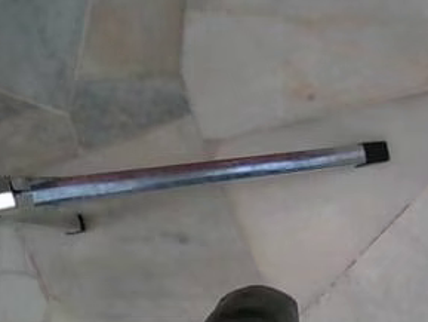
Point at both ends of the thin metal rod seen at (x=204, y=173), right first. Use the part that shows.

(x=368, y=152) and (x=18, y=196)

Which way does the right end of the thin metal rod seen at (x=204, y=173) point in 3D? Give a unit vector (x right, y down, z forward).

[0.91, -0.12, 0.38]

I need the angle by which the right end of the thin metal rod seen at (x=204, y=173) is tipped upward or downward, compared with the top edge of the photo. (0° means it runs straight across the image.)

7 deg upward.

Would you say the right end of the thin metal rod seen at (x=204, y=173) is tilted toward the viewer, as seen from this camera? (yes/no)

No.

